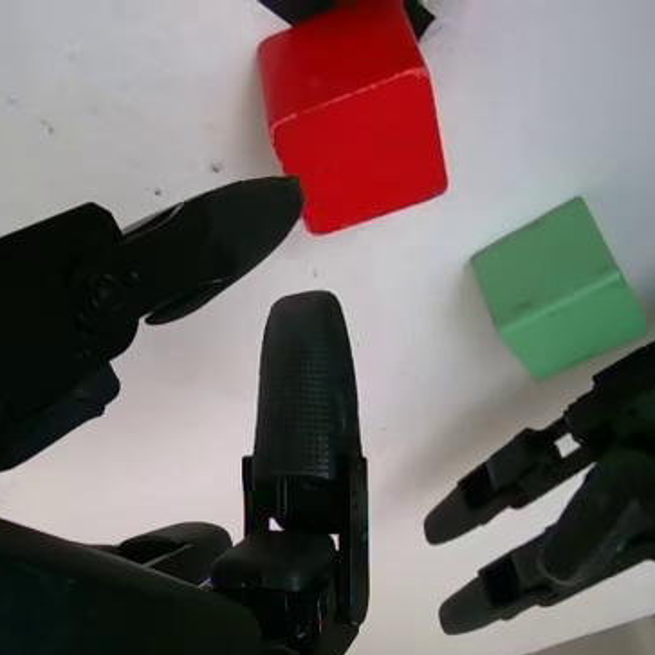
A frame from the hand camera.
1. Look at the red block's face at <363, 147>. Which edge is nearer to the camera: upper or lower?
Upper
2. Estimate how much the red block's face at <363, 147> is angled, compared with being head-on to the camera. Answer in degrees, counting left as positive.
-10
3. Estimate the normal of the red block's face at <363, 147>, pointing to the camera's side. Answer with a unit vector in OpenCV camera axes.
x=0.10, y=0.70, z=-0.71
